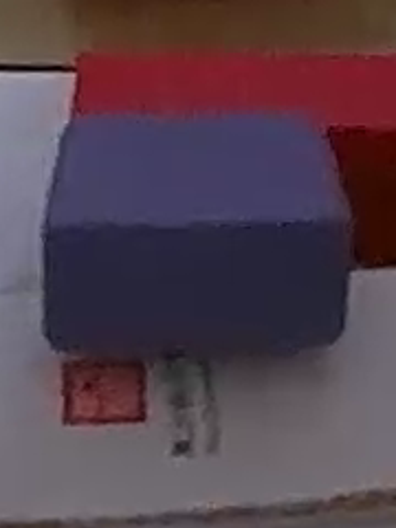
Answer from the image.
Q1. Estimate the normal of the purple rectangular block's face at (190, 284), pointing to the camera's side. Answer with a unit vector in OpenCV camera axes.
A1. (0.00, 0.52, -0.85)

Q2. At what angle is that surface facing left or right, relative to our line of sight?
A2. 0 degrees

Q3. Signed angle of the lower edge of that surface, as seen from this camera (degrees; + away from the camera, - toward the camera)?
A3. 32

